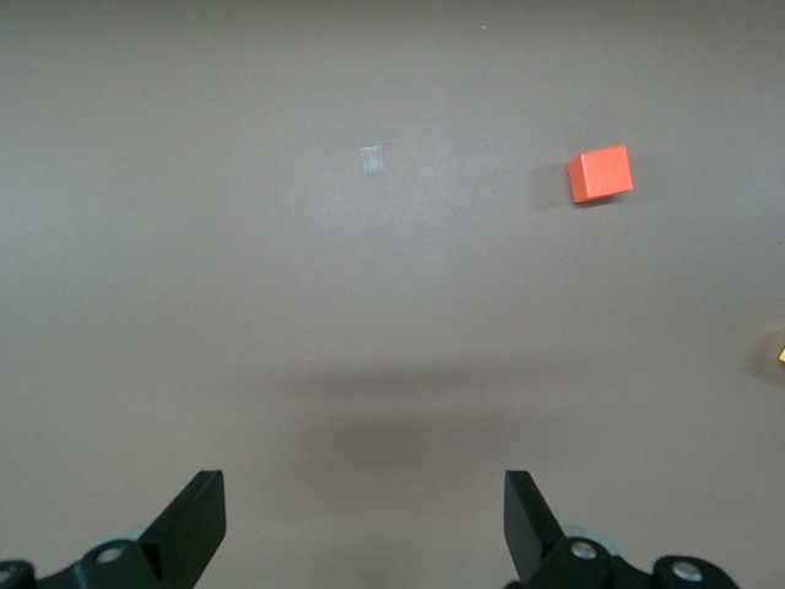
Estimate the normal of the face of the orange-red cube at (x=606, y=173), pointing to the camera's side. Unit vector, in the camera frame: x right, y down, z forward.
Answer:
(-0.06, 0.08, -0.99)
